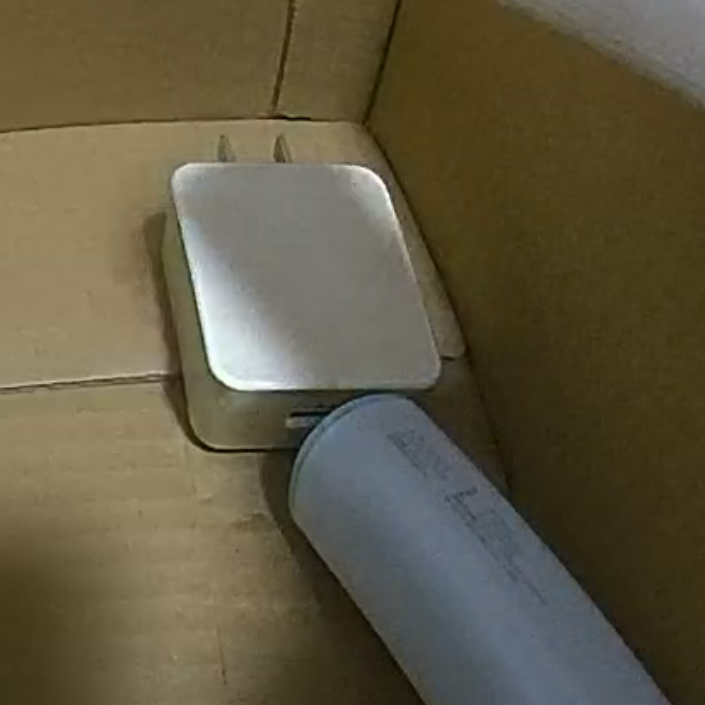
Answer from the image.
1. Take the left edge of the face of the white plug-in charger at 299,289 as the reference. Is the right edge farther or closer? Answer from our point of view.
Farther.
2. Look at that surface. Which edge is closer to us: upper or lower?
The lower edge.
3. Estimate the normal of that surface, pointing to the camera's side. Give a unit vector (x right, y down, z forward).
(0.27, -0.49, -0.83)
